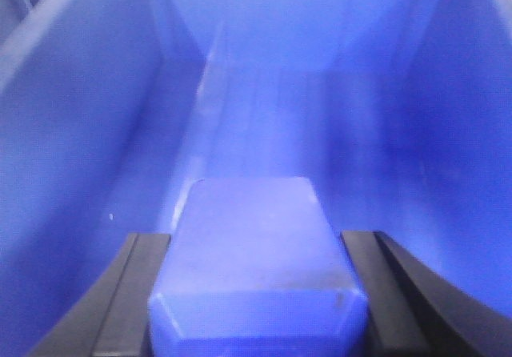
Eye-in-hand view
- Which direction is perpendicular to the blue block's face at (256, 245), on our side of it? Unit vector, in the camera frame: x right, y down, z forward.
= (-0.01, -0.90, -0.44)
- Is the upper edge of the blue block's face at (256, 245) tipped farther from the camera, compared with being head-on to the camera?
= Yes
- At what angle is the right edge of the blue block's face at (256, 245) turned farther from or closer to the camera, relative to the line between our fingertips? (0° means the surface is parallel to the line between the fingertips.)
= 2° closer
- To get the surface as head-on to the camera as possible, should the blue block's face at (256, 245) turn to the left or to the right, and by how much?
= Turn it 1° right
